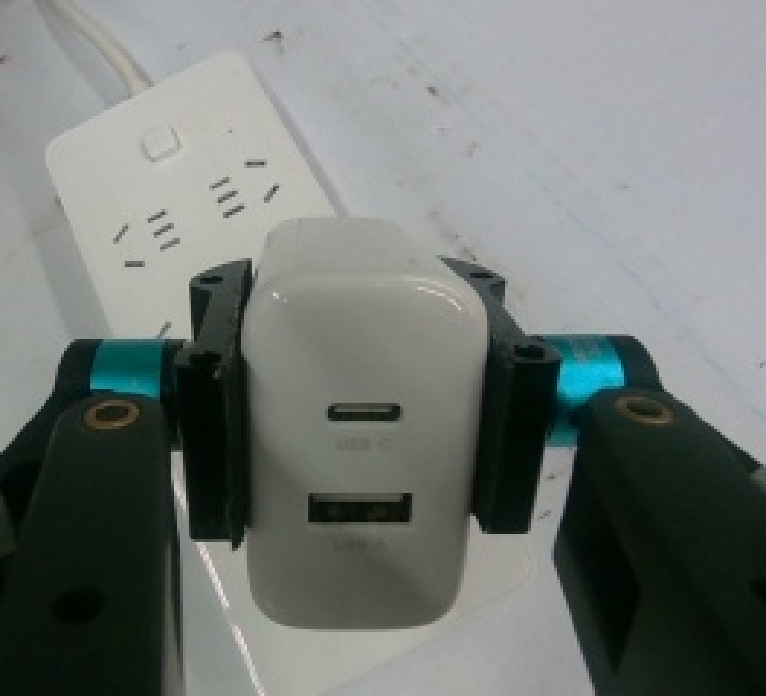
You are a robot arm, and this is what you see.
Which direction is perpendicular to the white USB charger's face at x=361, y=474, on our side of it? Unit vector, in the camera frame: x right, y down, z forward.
[0.10, 0.33, -0.94]
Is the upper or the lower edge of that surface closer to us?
upper
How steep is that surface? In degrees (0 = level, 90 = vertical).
38°
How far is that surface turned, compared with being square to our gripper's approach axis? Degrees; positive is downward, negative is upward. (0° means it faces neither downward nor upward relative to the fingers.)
1
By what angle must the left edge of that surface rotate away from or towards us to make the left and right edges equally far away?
turn it 4° away from us
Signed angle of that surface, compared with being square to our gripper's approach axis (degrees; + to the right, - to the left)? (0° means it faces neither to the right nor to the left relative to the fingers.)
-3
